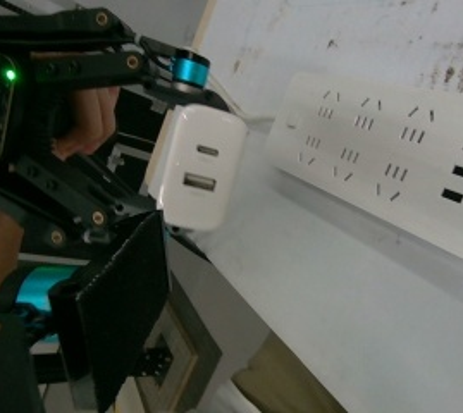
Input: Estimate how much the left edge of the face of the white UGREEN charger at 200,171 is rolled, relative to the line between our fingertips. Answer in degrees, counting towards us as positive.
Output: 9
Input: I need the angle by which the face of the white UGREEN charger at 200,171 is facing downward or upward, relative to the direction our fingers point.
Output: 6° upward
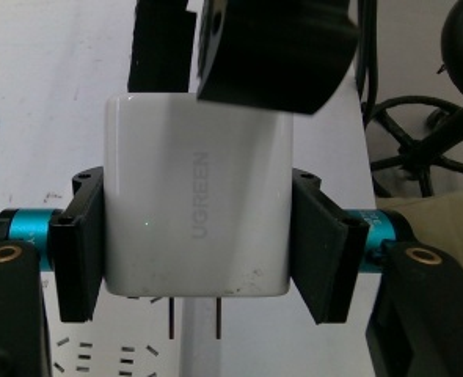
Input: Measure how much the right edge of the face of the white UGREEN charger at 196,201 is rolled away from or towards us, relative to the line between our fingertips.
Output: 1° towards us
